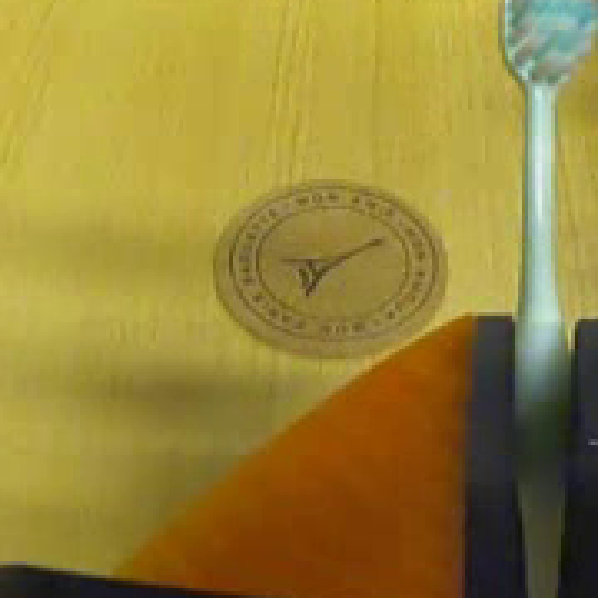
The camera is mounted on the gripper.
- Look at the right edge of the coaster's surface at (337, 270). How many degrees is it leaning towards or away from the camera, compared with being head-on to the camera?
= 0 deg
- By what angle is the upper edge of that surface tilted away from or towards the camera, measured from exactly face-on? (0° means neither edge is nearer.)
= 32 deg away
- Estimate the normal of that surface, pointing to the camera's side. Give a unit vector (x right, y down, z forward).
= [-0.03, -0.50, -0.86]
